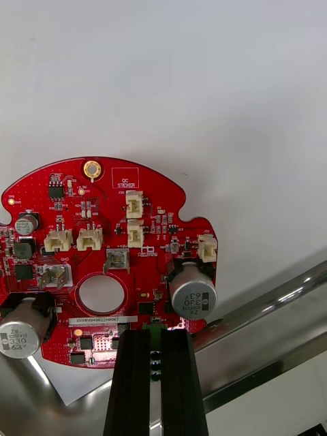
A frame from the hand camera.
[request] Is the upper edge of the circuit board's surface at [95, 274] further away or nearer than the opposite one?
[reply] nearer
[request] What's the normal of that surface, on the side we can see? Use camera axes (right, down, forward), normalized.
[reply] [0.11, 0.27, -0.96]
